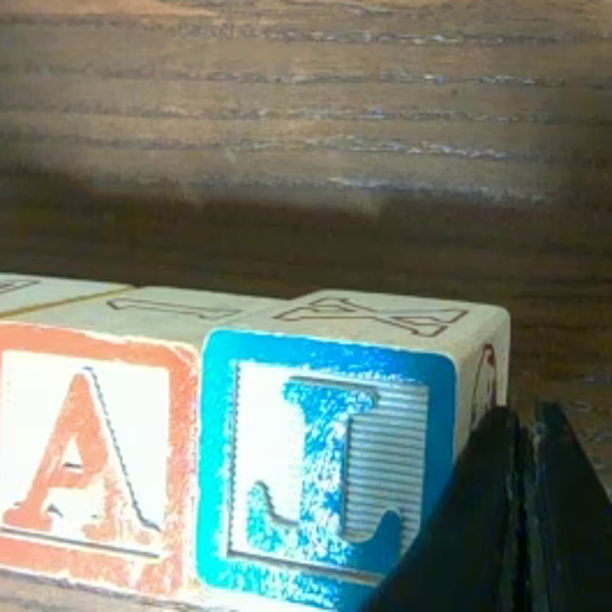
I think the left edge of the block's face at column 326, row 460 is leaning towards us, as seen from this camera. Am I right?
no
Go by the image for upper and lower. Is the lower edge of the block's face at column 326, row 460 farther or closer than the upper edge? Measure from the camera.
farther
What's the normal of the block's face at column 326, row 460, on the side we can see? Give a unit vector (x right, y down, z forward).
(-0.41, 0.16, -0.90)
